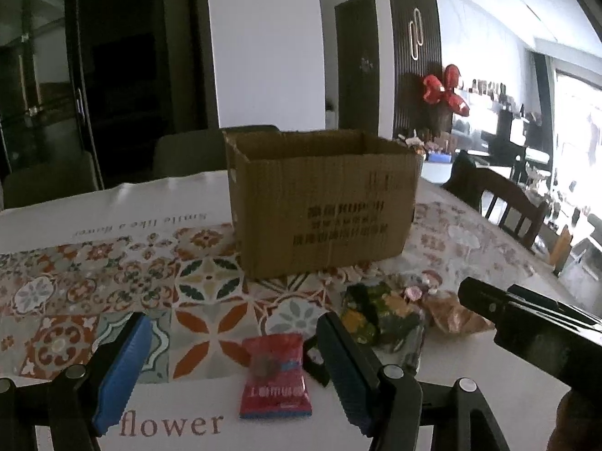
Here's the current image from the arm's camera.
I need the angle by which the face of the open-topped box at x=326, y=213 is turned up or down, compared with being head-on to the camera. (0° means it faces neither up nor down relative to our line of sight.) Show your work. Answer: Normal (right, down, forward): [0.33, 0.50, -0.80]
Result: down by 30°
